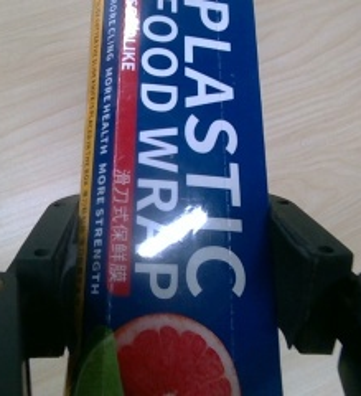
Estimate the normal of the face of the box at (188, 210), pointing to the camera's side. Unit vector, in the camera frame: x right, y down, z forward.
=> x=0.27, y=-0.30, z=-0.92
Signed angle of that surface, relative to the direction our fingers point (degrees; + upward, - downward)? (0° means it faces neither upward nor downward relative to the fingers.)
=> 35
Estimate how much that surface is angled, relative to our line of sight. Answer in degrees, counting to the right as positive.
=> 18
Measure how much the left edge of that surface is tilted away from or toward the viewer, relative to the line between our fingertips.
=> 9° toward the viewer
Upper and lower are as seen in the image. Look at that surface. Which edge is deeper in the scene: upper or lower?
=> The upper edge
